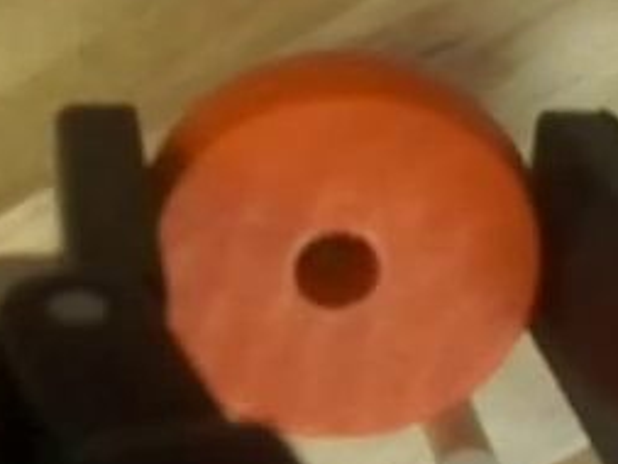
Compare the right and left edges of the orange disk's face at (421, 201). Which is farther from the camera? the right edge
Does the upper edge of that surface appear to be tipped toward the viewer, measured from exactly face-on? yes
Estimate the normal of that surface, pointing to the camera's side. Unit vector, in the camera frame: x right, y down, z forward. x=0.08, y=0.29, z=-0.95
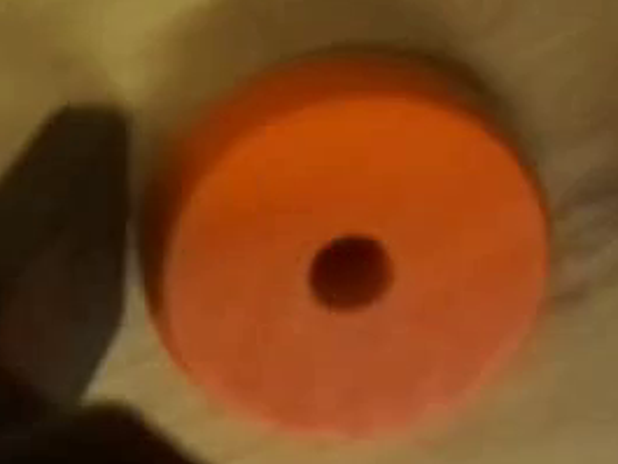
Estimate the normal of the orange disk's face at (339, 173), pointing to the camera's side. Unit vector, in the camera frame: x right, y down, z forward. x=0.18, y=0.48, z=-0.86
